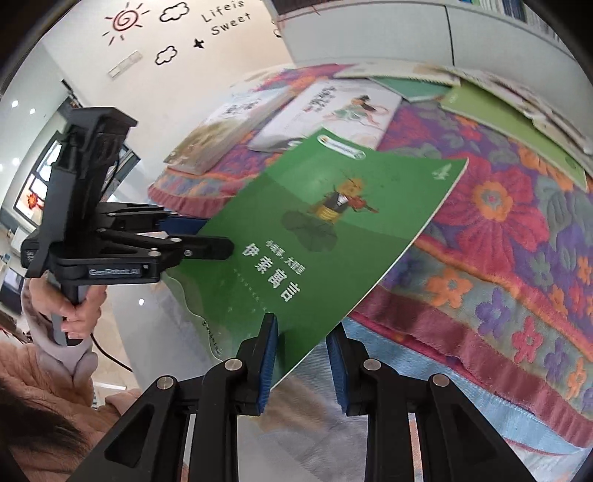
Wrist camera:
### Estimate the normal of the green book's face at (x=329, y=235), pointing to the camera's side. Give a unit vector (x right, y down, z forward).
x=-0.35, y=-0.53, z=-0.77

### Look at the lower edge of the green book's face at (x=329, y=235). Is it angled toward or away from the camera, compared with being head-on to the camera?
Toward the camera.

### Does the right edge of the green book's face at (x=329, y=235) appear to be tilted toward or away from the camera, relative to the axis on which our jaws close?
Toward the camera.

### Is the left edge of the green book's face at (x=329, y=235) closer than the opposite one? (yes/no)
No.

